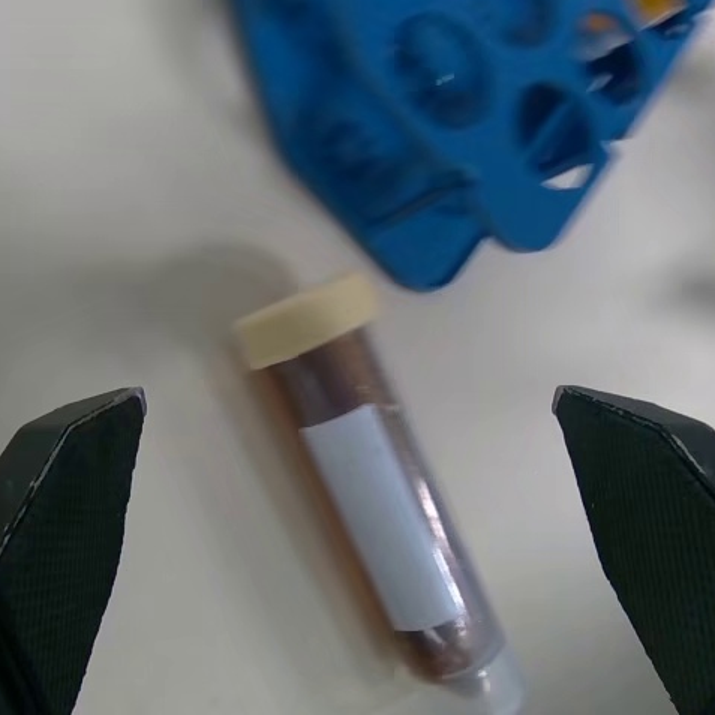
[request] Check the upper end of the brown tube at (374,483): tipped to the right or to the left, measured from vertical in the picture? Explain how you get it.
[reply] Ends: upper (287,298); lower (476,698)
Result: Left
